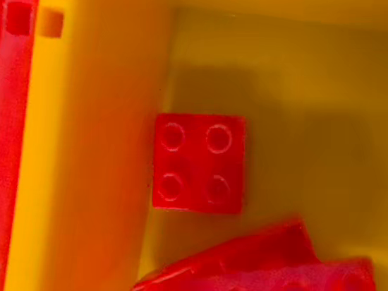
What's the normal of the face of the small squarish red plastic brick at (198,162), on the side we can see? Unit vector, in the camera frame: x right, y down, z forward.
x=-0.12, y=0.03, z=-0.99
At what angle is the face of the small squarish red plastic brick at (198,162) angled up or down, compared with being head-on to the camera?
4 degrees down
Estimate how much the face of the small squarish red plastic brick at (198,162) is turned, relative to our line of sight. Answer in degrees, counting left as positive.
7
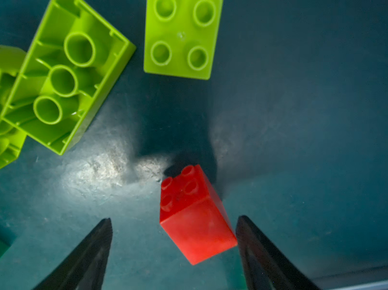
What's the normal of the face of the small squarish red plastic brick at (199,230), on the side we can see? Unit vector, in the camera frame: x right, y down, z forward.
x=0.14, y=0.36, z=-0.92
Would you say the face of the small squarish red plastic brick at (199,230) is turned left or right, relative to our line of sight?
right
